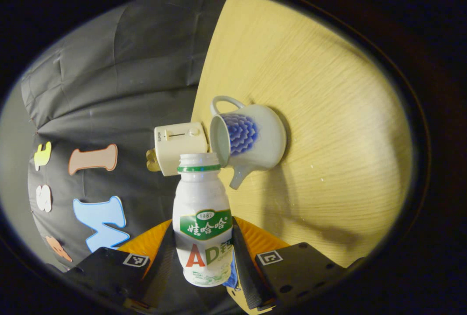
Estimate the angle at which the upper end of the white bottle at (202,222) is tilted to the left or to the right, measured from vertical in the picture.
Left by 5°.

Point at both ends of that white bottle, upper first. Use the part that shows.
(196,153) and (208,286)

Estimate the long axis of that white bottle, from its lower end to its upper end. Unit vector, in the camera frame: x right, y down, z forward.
[-0.10, -0.98, 0.15]

